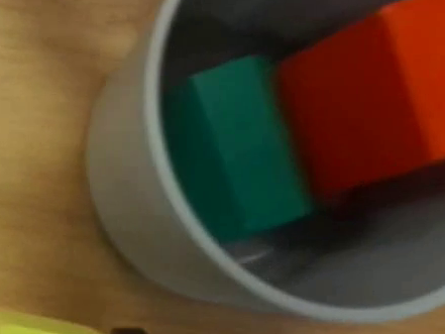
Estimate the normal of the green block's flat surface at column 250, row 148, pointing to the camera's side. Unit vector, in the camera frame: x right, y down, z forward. (0.38, -0.16, -0.91)
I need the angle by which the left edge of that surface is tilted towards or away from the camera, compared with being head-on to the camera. 25° towards the camera
